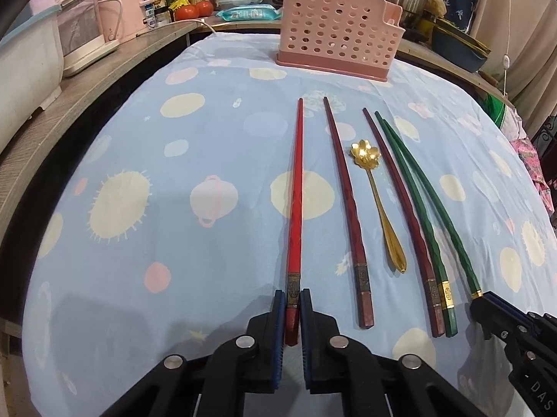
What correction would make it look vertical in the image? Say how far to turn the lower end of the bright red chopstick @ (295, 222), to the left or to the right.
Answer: turn it 2° to the right
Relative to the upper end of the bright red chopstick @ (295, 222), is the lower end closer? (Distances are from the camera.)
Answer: yes
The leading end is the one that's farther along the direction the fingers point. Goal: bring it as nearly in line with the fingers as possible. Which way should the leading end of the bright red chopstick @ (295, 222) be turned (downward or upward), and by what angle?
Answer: turn it 45° downward
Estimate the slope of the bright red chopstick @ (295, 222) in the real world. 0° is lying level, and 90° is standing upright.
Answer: 1°
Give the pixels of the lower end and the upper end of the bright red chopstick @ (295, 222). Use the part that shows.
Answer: (290, 346) and (300, 98)
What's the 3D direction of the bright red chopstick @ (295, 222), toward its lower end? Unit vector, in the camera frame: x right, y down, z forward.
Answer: x=-0.07, y=0.81, z=-0.58
